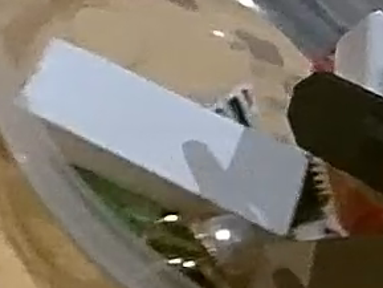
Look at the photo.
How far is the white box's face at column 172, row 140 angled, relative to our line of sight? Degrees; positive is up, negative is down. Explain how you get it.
Normal (right, down, forward): (0.30, -0.55, -0.78)
Result: 35
